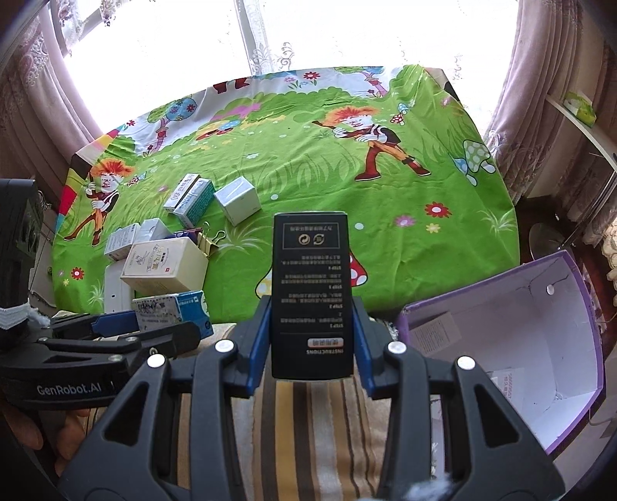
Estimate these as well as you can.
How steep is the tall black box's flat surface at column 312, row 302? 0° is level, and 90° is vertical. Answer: 17 degrees
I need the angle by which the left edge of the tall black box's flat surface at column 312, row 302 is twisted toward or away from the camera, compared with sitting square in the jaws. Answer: 2 degrees away from the camera
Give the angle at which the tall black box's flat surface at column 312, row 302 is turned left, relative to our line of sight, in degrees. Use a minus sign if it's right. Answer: 2
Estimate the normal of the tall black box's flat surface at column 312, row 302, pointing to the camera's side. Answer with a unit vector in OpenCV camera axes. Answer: (-0.05, -0.28, -0.96)
